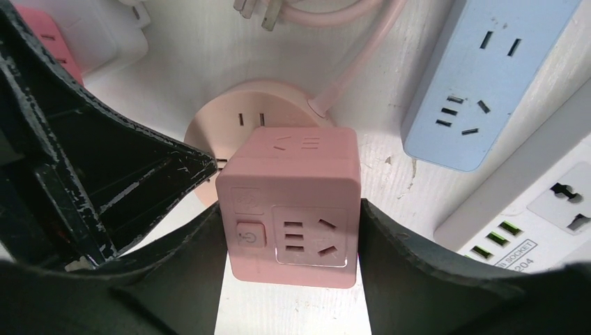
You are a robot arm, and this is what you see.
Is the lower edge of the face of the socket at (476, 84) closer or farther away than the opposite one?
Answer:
farther away
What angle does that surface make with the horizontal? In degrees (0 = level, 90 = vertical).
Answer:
1 degree
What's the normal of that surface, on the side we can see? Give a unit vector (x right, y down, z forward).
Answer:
x=-0.21, y=0.43, z=-0.88
